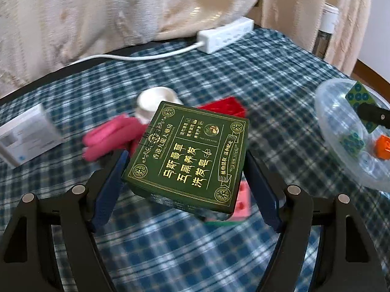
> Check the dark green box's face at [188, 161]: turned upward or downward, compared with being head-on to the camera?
upward
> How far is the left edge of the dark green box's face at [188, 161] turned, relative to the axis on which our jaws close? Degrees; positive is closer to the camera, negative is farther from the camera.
-3
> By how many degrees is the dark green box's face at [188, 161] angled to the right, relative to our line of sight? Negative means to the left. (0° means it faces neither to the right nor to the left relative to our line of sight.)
-1
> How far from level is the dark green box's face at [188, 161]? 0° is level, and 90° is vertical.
5°
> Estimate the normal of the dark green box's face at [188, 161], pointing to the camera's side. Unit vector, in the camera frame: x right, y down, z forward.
[0.00, -0.50, -0.87]
